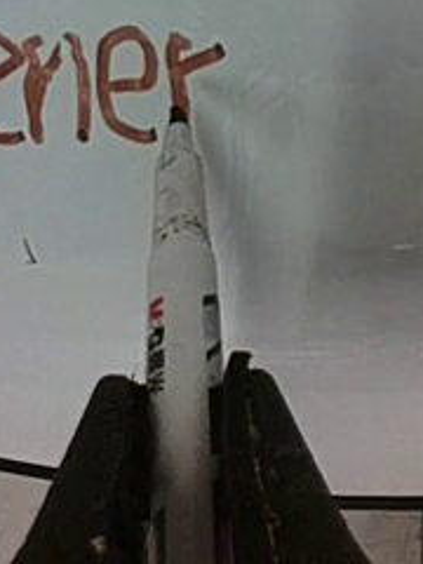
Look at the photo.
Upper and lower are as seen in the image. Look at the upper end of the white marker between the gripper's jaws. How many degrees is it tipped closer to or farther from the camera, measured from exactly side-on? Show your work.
Ends: upper <181, 109>; lower <182, 563>
Axis, lower to upper (right, down, forward): x=-0.03, y=-0.66, z=0.75
Result: farther by 50°

